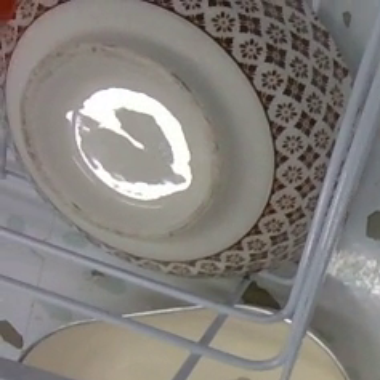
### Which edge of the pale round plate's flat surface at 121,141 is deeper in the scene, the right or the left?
The left edge

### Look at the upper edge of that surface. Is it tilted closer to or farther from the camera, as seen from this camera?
Closer to the camera

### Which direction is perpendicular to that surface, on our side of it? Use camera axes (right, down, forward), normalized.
(-0.37, 0.18, -0.91)

